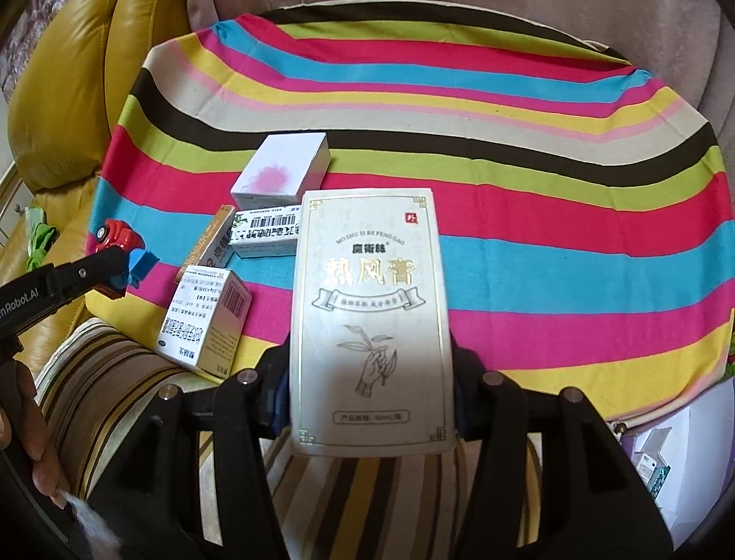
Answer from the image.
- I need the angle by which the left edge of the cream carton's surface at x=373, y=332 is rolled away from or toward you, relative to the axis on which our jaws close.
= 0 degrees
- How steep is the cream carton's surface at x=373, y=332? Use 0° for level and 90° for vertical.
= 10 degrees
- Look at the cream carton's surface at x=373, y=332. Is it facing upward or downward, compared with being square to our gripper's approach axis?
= up
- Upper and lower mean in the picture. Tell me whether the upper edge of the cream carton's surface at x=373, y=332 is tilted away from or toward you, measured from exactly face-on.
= away
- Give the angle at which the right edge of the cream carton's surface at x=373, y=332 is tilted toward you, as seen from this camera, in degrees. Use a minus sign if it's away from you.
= -1
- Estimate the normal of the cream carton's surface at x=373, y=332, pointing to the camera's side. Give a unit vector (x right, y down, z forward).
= [0.00, -0.32, -0.95]
